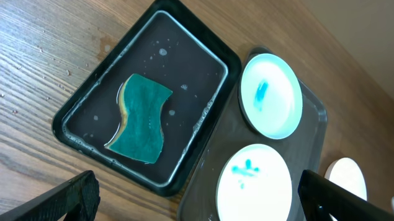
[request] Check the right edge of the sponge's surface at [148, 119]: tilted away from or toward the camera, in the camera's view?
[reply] away
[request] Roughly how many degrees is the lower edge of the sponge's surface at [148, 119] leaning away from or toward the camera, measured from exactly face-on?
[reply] toward by 5 degrees
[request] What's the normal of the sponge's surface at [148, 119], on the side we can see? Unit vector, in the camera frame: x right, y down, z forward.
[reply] (0.51, -0.12, -0.85)
